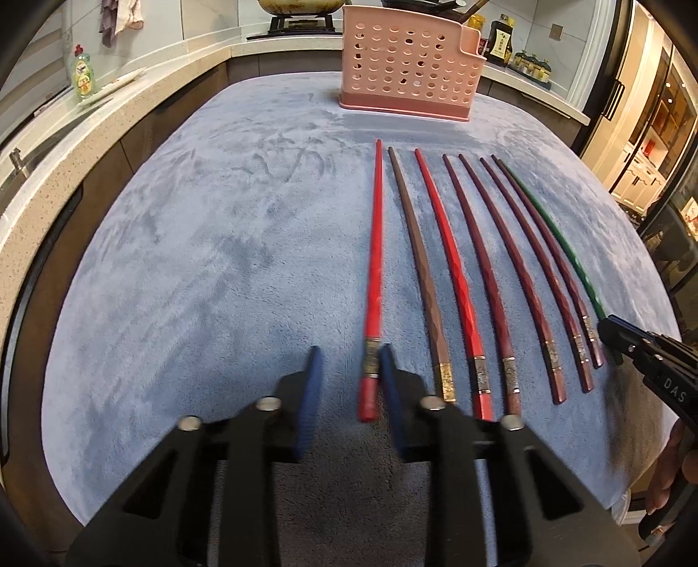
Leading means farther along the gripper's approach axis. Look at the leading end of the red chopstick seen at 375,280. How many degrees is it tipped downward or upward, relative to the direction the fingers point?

Upward by 42°.

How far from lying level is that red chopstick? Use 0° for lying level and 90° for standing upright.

0°.

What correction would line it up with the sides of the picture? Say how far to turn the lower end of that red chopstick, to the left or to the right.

Turn it to the right by 3°.

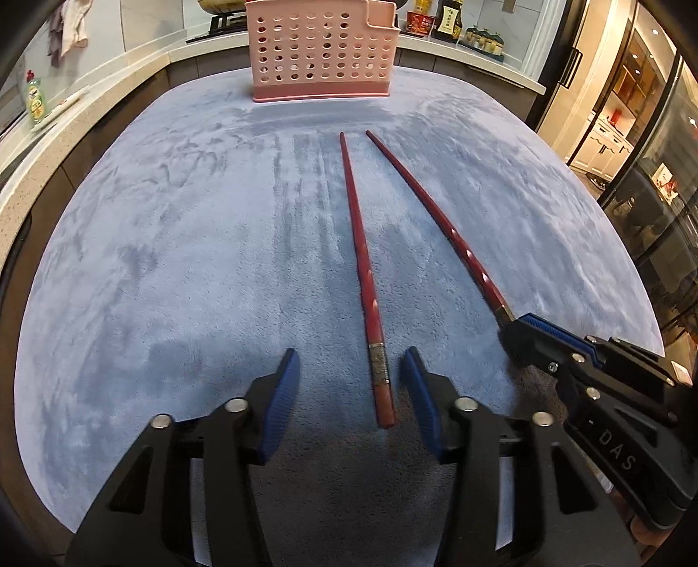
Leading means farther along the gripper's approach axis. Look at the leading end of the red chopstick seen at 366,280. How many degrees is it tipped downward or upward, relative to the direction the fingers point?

Upward by 44°.

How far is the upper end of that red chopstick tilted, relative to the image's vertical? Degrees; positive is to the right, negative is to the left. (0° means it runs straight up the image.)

-9

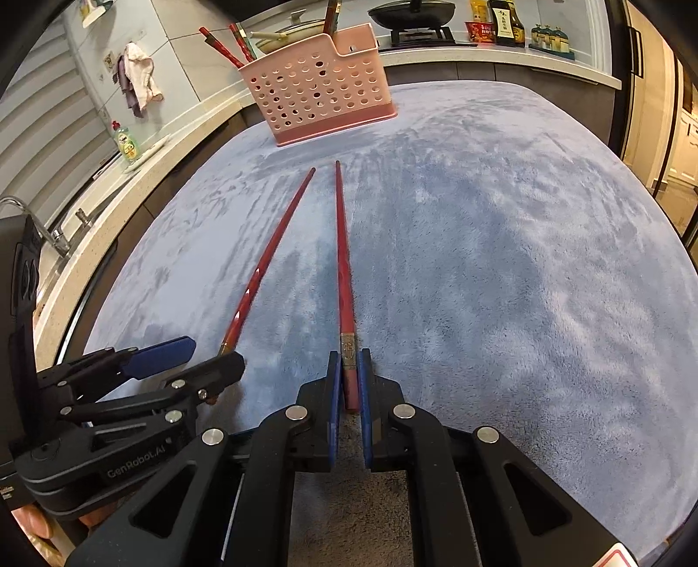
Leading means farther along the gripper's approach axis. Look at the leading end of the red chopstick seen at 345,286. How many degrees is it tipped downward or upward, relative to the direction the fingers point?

Upward by 35°.

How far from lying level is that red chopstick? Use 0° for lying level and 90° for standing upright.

3°.

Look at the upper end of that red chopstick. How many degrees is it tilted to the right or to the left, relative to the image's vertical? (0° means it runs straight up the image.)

To the left by 3°.

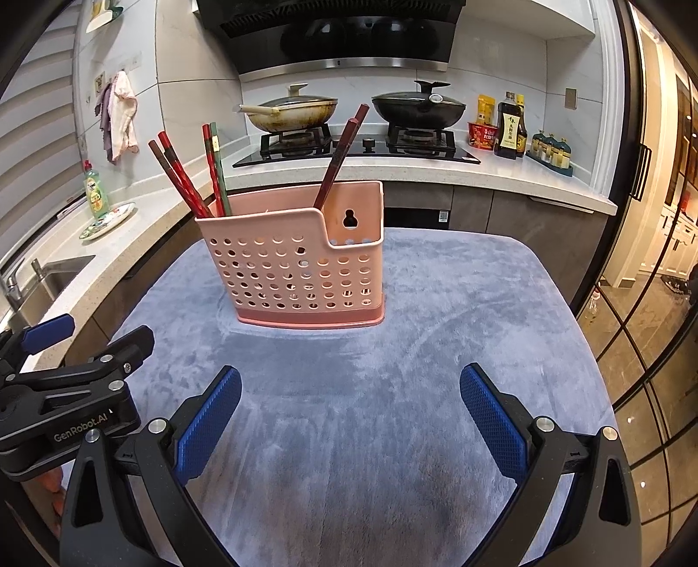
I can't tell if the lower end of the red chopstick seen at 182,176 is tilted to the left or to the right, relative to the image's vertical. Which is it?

To the right.

